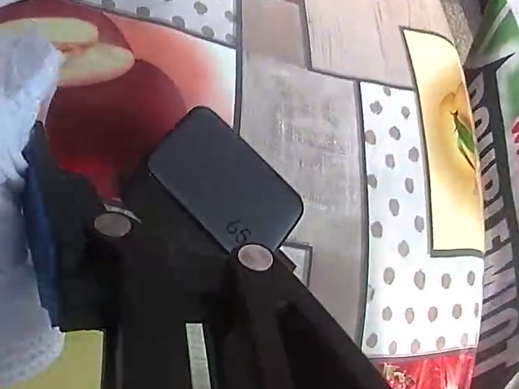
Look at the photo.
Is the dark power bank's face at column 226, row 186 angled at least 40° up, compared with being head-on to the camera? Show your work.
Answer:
Normal (right, down, forward): [0.46, -0.32, -0.83]
Result: no
